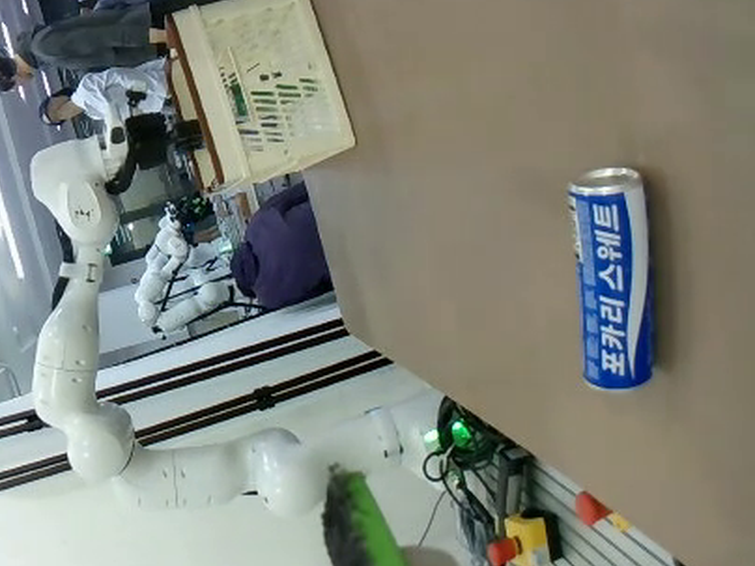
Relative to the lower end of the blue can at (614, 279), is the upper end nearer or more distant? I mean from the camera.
Nearer
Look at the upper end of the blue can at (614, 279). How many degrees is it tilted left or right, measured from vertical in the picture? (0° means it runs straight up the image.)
5° left
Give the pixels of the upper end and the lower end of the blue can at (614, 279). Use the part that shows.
(601, 168) and (620, 389)
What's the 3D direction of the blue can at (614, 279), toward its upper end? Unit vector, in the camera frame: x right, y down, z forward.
(-0.20, -0.93, -0.30)
